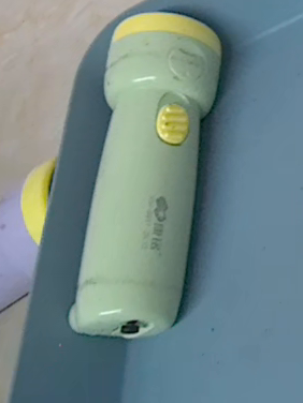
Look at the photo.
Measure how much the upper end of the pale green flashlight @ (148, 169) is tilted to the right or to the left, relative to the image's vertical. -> Right by 8 degrees
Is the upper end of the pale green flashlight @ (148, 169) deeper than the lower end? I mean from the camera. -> Yes
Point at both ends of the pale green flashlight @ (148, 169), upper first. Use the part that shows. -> (169, 12) and (125, 337)
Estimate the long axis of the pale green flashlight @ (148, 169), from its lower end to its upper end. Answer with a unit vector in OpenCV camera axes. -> [0.09, -0.94, 0.32]
